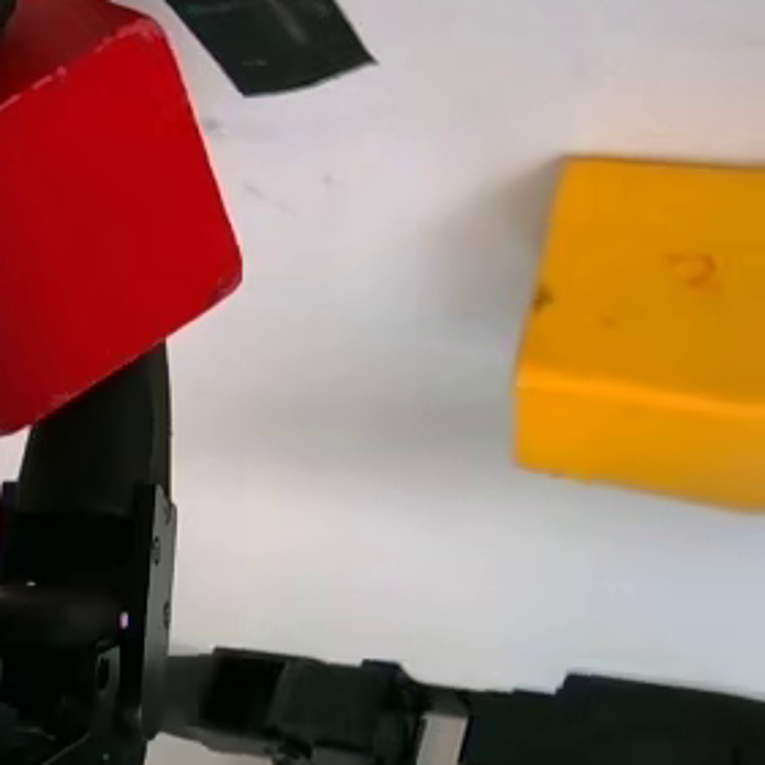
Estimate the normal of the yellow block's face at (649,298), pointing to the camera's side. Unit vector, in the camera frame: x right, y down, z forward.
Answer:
x=-0.08, y=-0.44, z=-0.90
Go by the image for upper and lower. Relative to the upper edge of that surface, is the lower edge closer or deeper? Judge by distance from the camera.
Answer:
closer
